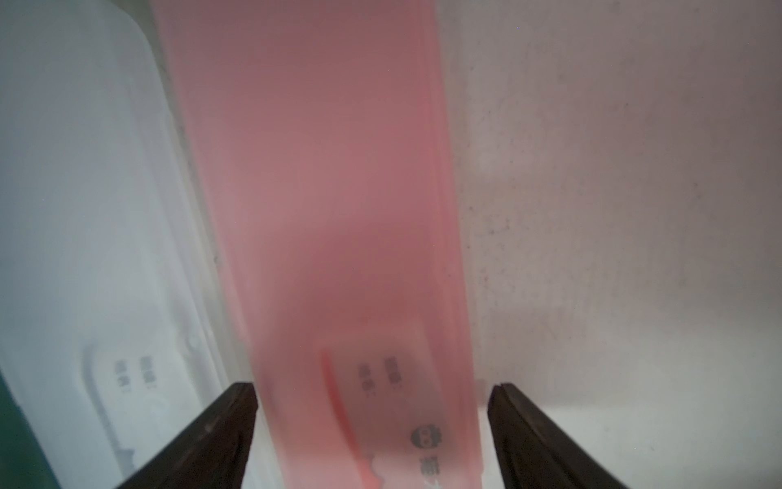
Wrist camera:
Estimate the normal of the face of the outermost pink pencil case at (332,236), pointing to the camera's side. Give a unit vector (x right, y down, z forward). [0.03, 0.20, -0.98]
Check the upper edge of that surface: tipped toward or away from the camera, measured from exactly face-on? toward
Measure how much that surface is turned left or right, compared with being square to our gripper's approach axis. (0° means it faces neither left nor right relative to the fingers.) 0 deg
